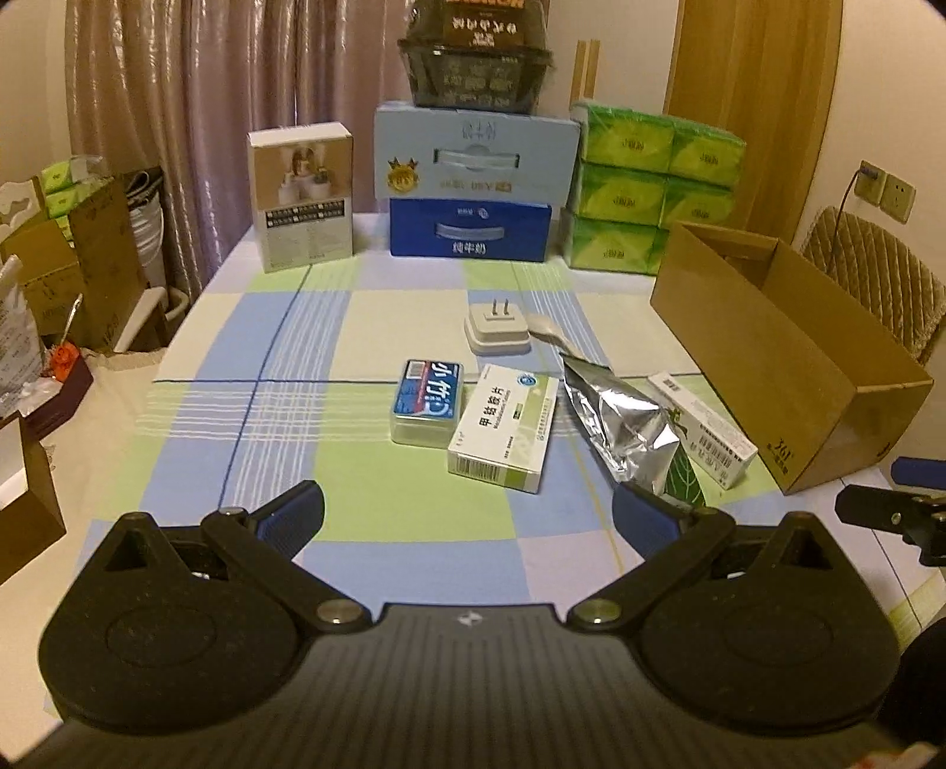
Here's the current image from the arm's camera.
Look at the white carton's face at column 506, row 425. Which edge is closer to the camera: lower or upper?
the lower edge
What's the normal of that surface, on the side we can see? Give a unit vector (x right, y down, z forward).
x=0.08, y=-0.78, z=-0.62
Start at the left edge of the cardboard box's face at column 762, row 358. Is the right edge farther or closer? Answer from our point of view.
closer
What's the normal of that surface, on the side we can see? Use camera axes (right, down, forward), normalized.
x=-0.99, y=0.06, z=-0.13
